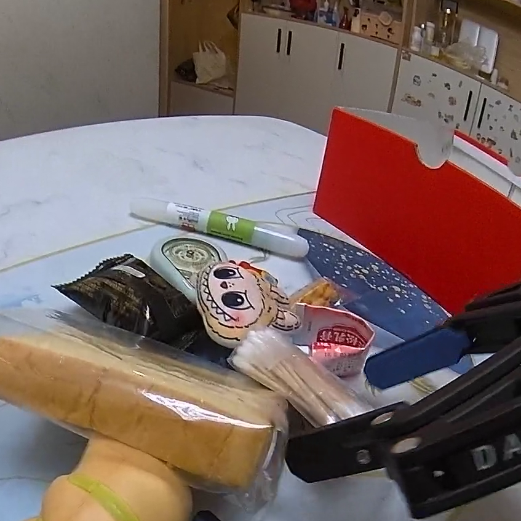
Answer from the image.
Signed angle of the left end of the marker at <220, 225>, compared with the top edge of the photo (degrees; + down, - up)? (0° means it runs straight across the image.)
-14
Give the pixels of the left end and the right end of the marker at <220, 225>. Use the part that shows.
<130, 206> and <308, 249>
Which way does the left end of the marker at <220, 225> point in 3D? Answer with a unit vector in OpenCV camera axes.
[-0.97, -0.25, 0.05]
